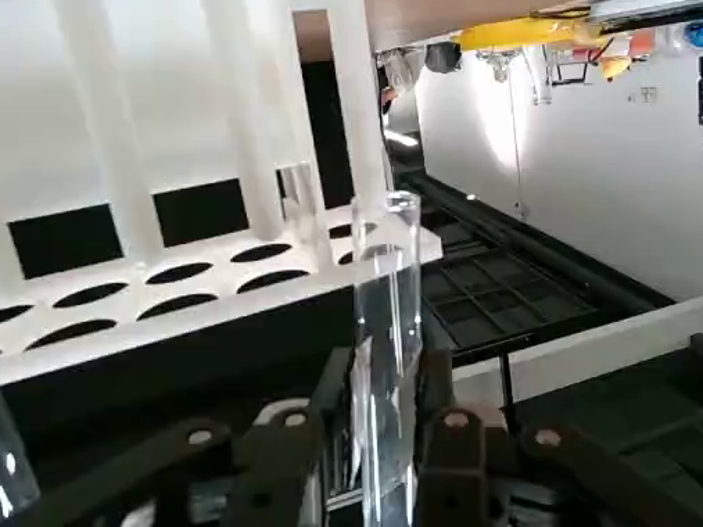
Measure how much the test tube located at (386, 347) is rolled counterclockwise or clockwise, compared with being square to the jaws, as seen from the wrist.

CW by 2 deg

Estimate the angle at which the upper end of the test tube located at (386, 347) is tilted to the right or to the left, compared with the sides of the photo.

right by 1 deg

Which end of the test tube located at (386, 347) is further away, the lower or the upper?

lower

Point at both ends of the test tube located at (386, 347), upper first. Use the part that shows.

(389, 191) and (382, 526)

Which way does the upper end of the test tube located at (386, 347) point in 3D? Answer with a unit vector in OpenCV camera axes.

x=0.01, y=-0.97, z=-0.23

